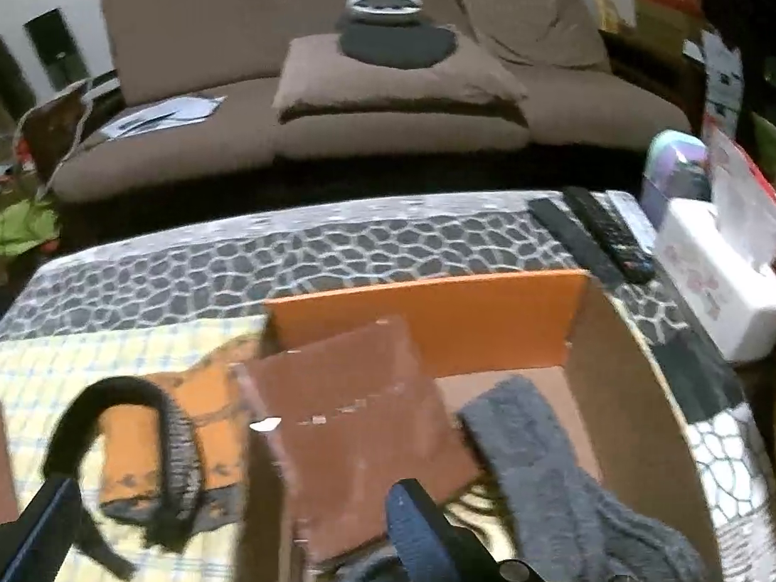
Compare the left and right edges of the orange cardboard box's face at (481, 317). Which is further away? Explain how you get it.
Normal (right, down, forward): x=0.14, y=0.59, z=-0.80
Result: right

